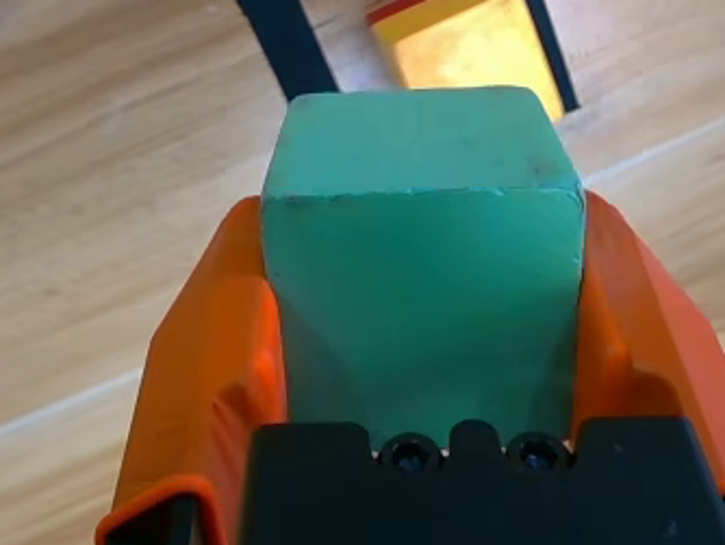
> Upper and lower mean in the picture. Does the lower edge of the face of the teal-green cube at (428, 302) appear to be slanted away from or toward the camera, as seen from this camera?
away
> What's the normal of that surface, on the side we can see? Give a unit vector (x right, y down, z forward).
[-0.02, 0.46, -0.89]
